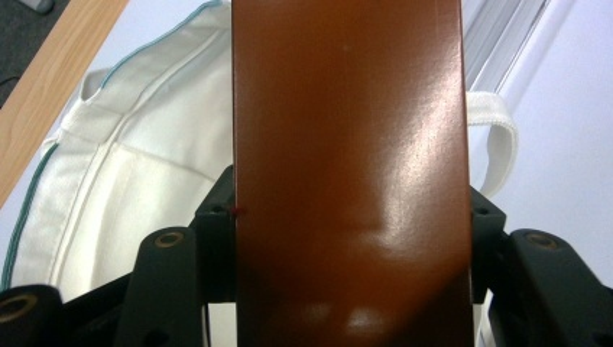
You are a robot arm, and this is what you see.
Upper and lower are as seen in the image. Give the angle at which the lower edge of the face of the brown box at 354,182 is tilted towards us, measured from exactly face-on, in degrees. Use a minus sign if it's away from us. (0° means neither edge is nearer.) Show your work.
Normal (right, down, forward): x=-0.04, y=-0.04, z=-1.00
Result: 1
